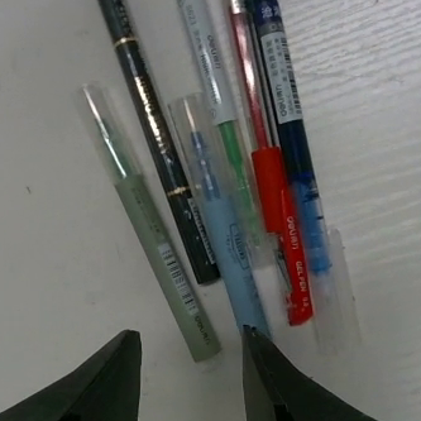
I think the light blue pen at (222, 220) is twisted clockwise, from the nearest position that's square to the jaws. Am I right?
No.
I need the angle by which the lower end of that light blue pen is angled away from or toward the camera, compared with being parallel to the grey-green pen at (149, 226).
2° away from the camera.
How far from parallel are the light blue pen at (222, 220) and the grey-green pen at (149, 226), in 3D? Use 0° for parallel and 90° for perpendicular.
8°.
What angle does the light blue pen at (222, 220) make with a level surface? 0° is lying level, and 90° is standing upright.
2°.
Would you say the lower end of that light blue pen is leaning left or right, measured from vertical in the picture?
Right.
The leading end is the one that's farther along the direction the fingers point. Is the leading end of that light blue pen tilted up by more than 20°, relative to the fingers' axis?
Yes.
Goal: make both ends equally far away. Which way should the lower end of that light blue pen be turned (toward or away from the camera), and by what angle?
Turn it 2° away from the camera.
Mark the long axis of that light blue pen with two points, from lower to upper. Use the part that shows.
(257, 339) and (186, 96)
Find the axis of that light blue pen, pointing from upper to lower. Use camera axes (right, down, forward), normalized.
(0.29, 0.96, -0.06)
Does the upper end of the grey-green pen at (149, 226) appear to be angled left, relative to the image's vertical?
Yes.
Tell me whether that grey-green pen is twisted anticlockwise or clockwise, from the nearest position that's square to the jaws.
Anticlockwise.
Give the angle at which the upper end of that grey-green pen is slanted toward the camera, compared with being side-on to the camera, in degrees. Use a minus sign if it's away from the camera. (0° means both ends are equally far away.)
-7
